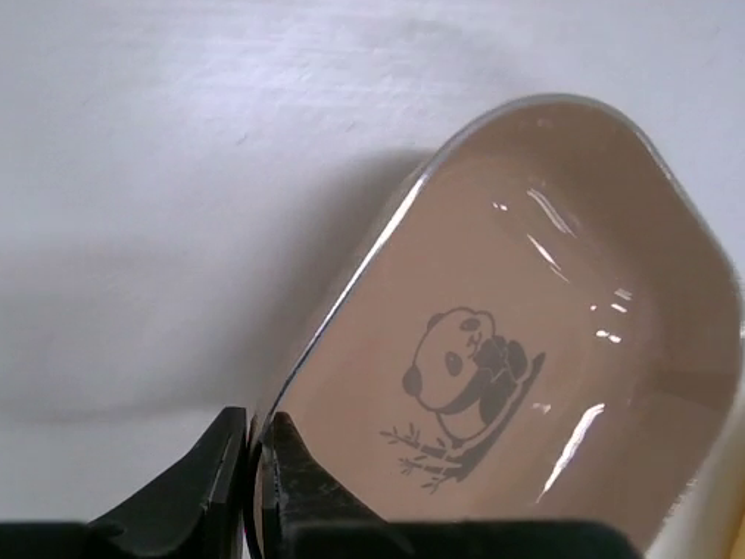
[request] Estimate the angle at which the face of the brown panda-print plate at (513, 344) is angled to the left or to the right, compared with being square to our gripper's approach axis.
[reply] 11 deg right
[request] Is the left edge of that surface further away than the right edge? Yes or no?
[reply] no
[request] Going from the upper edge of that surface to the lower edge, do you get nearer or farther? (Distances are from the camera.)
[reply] farther
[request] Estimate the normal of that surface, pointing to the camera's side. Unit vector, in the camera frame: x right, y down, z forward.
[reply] (0.31, 0.21, -0.93)
